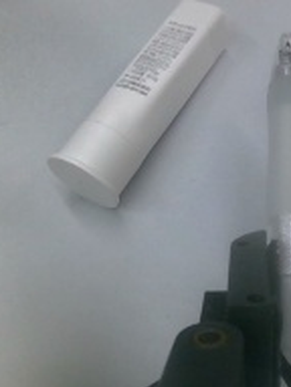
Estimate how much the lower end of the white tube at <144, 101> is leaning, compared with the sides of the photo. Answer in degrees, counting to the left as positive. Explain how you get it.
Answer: Ends: lower <78, 193>; upper <214, 4>
Result: 36
